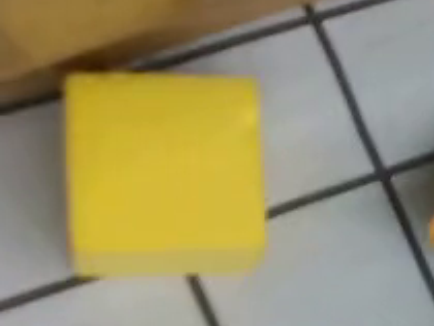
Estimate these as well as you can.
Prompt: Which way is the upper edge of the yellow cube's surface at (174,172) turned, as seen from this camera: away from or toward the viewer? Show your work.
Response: Normal (right, down, forward): x=0.02, y=-0.23, z=-0.97
Result: away from the viewer

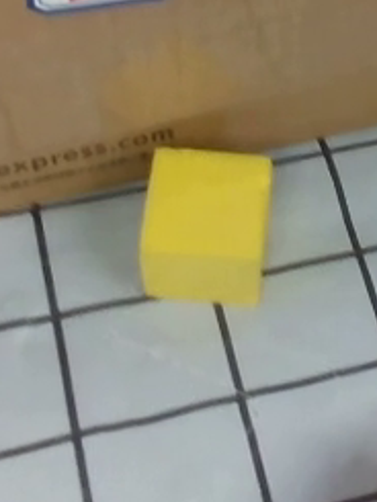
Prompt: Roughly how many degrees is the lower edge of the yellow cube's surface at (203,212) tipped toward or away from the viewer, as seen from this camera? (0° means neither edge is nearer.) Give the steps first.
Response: Normal (right, down, forward): x=-0.05, y=-0.44, z=-0.90
Result: toward the viewer by 28°

